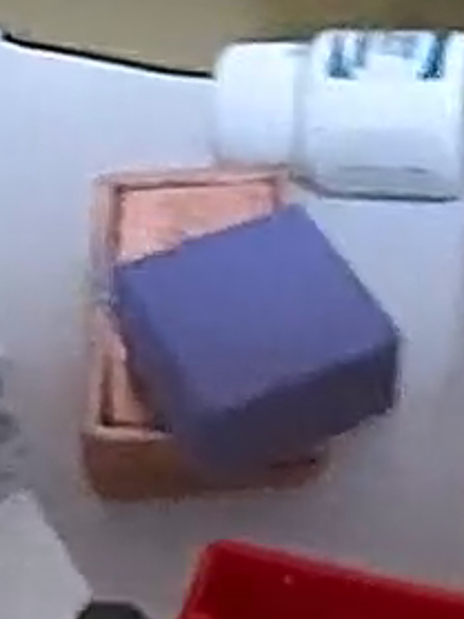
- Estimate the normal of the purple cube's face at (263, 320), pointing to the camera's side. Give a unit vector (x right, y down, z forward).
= x=0.00, y=-0.67, z=-0.74
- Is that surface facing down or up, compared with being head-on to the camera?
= Up.
